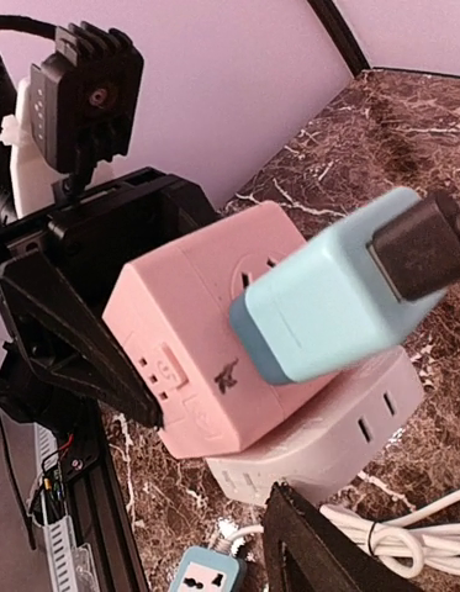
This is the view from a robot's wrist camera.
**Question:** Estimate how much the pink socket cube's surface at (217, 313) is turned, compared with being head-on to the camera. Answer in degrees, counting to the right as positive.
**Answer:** 24

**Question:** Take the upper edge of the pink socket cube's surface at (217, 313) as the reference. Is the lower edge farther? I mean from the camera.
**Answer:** nope

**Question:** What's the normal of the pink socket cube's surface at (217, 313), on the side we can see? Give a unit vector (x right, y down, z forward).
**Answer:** x=0.40, y=-0.40, z=-0.83

